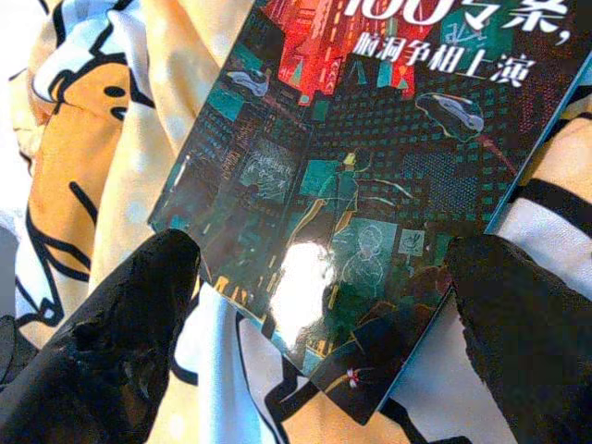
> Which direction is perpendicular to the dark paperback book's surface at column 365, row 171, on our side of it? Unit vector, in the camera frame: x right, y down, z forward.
(-0.58, -0.18, -0.80)
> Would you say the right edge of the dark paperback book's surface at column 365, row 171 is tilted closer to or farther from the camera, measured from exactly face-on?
closer
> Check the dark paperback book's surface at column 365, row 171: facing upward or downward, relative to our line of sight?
up
